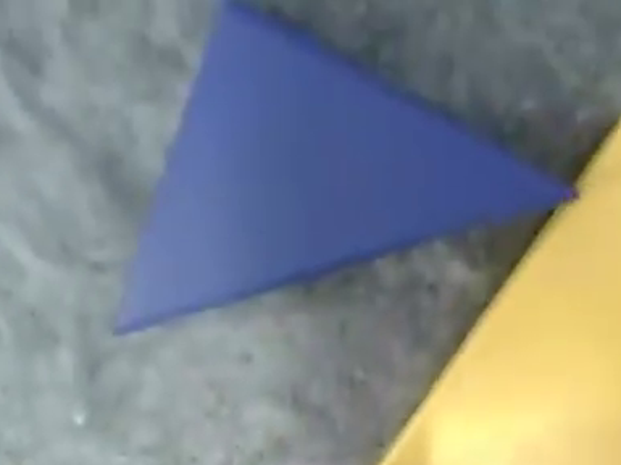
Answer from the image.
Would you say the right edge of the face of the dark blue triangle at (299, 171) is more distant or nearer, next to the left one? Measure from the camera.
nearer
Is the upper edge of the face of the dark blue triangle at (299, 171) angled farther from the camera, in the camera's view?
no
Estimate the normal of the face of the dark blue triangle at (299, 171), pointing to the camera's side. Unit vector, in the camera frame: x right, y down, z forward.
(-0.22, 0.25, -0.94)
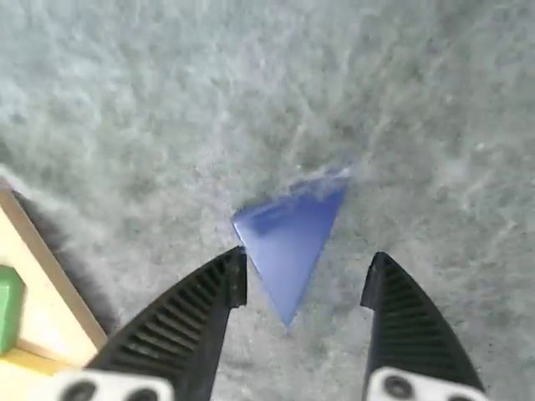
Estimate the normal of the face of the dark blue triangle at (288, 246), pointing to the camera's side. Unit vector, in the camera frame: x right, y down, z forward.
(0.02, 0.07, -1.00)
